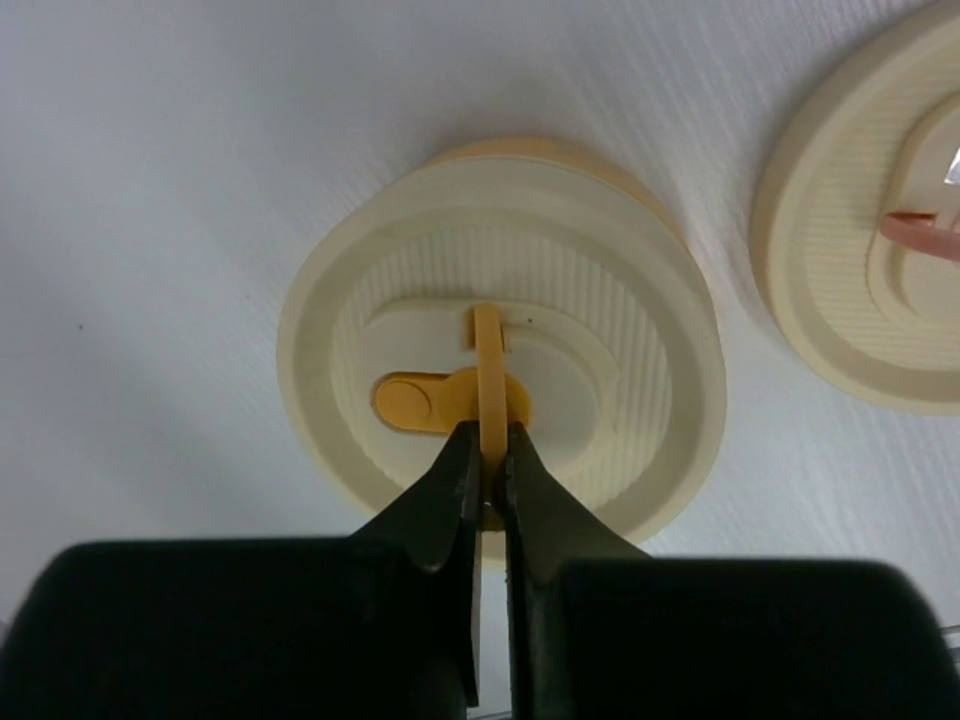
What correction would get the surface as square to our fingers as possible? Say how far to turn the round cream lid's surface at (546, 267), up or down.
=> Turn it down by 21°.
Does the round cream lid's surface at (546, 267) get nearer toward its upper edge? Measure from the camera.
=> Yes.
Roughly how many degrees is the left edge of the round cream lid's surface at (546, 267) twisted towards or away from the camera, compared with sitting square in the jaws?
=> Away by 6°.
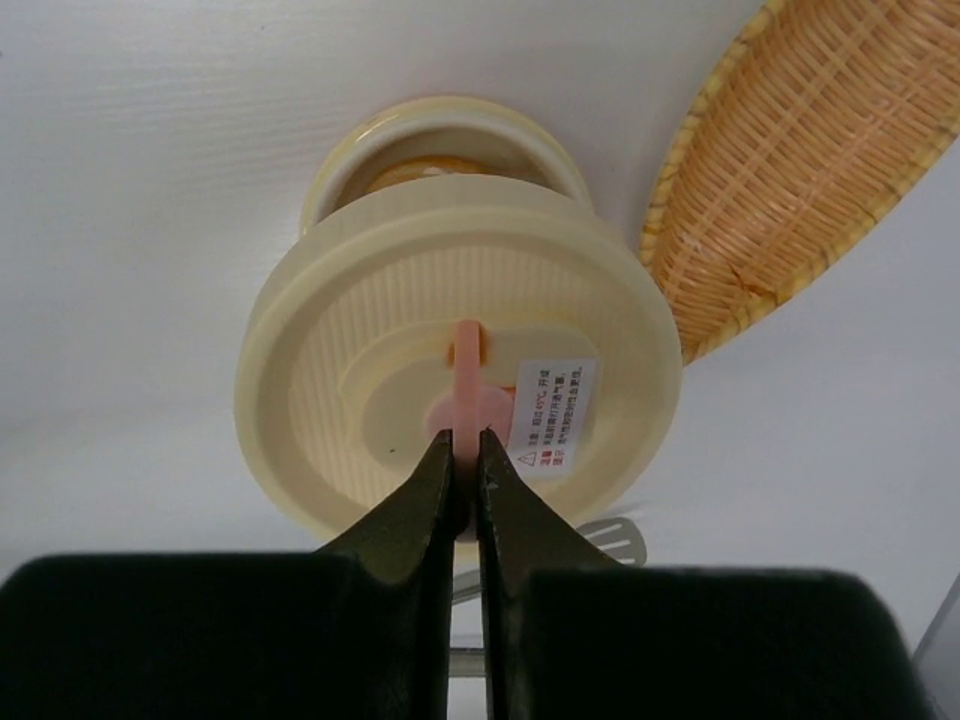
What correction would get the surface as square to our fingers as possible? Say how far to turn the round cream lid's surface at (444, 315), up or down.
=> Turn it down by 18°.
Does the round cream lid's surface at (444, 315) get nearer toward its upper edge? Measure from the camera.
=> Yes.
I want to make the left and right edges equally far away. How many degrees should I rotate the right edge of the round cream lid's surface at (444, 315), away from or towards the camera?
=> Turn it towards the camera by 4°.
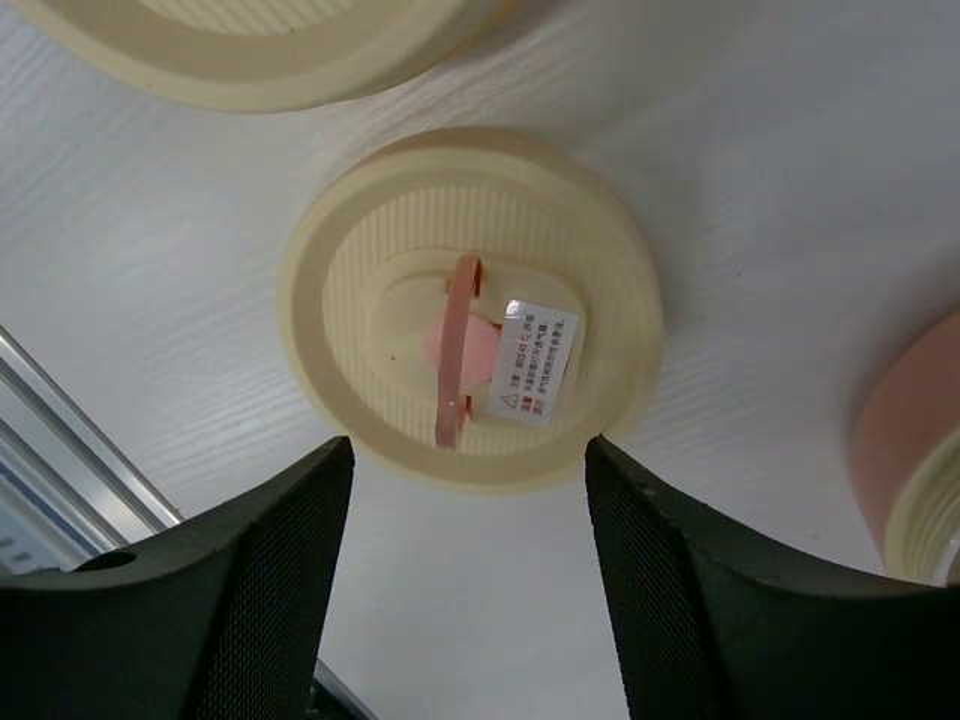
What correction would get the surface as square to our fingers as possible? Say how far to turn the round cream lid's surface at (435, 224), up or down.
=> Turn it down by 18°.
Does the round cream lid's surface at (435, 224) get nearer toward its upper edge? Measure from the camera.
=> Yes.
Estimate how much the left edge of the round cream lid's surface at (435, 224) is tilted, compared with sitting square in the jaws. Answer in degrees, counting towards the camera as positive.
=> -14
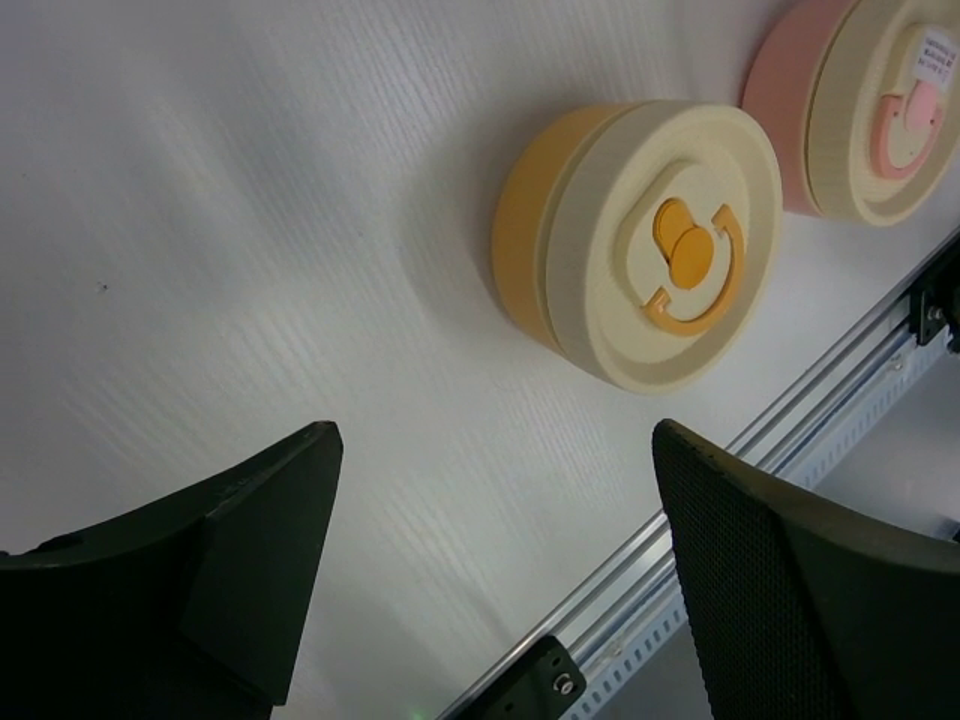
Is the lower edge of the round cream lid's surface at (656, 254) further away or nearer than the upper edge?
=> Further away.
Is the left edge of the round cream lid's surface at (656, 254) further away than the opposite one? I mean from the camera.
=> No.
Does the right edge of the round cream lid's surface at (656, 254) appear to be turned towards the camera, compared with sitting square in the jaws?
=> No.
